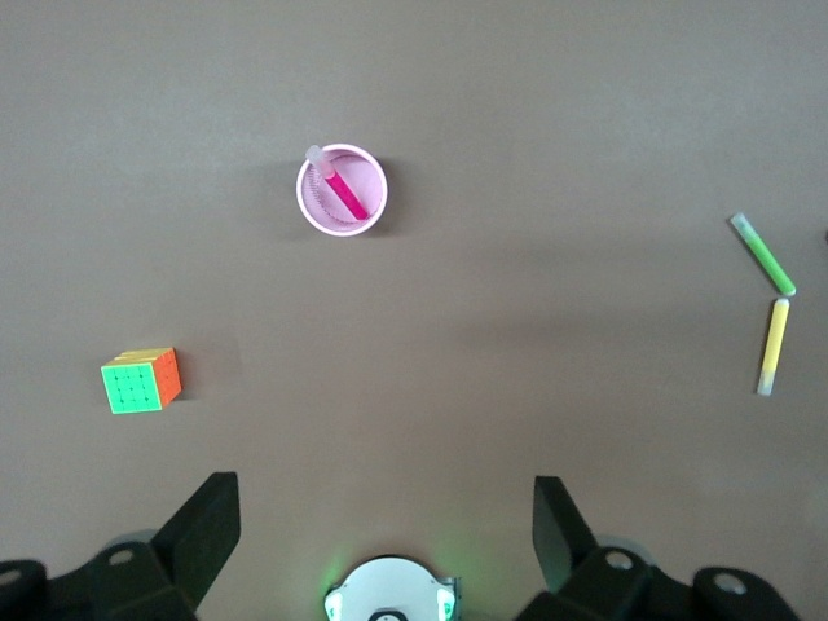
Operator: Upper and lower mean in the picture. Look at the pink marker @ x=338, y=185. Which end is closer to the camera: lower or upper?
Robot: Upper.
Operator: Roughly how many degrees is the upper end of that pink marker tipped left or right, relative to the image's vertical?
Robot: 37 degrees left.
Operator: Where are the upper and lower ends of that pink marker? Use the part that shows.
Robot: x=310, y=147 and x=365, y=220
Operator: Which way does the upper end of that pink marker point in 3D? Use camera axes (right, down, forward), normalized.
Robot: (-0.27, -0.30, -0.91)
